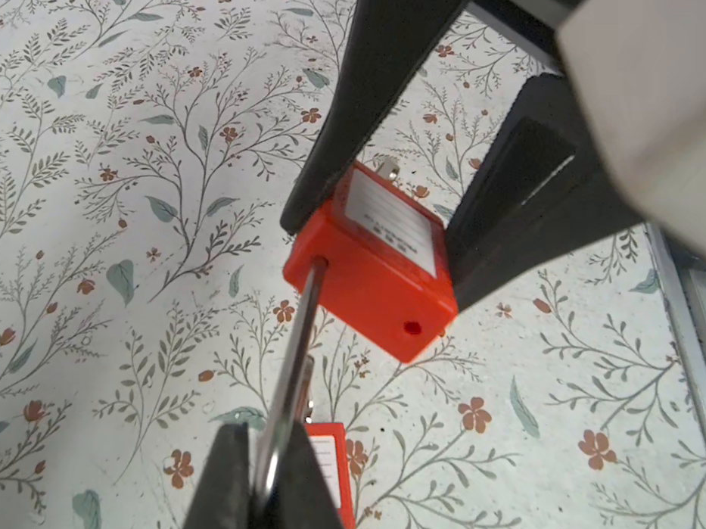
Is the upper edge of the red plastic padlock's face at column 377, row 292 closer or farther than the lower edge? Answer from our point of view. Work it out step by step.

Normal (right, down, forward): x=-0.10, y=0.52, z=-0.85
Result: Closer.

